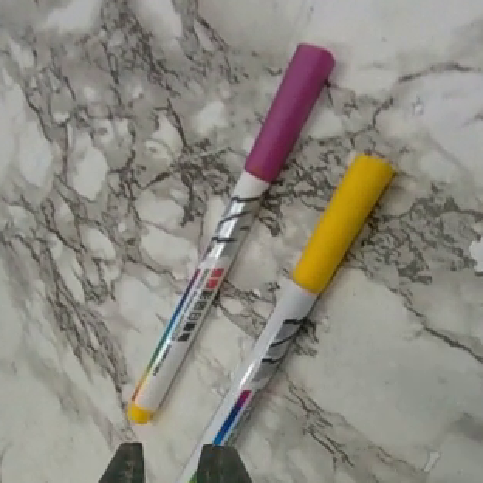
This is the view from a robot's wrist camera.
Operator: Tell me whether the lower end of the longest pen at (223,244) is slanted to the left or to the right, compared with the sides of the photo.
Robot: To the left
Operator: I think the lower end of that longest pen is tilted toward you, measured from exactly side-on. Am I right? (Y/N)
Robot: N
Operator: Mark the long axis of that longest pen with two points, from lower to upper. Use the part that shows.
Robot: (135,422) and (321,48)
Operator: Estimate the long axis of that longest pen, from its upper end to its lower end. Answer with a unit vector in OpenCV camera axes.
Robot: [-0.45, 0.87, 0.20]
